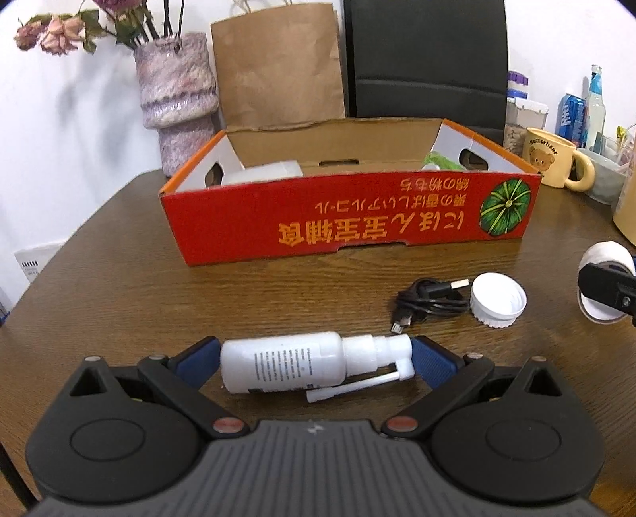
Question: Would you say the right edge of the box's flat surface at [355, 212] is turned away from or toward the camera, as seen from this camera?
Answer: away

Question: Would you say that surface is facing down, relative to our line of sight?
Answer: yes

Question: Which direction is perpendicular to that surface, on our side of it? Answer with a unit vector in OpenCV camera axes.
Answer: [0.07, 0.64, -0.76]

